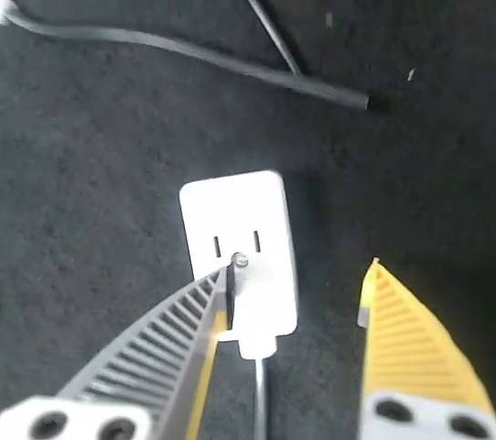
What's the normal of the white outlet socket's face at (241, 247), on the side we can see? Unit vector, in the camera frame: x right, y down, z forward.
[-0.13, 0.08, -0.99]
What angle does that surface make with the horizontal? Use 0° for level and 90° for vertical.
2 degrees
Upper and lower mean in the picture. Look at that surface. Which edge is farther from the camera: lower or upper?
the lower edge
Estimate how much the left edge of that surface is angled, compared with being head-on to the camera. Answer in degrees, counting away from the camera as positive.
9
